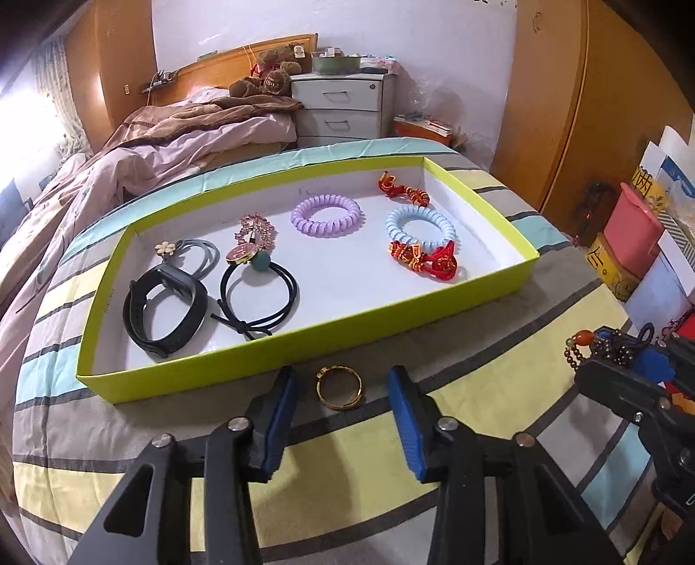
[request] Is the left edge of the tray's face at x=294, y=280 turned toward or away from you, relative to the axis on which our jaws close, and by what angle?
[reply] away from me by 1°
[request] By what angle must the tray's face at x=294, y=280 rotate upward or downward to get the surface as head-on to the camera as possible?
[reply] turn it downward by 43°
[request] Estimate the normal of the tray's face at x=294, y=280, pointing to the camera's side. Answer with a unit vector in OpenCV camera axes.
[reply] x=0.00, y=-0.67, z=-0.74
